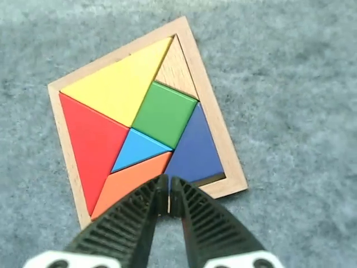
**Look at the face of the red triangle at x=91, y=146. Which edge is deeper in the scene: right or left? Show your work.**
Normal (right, down, forward): x=-0.31, y=-0.09, z=-0.95
Result: The left edge.

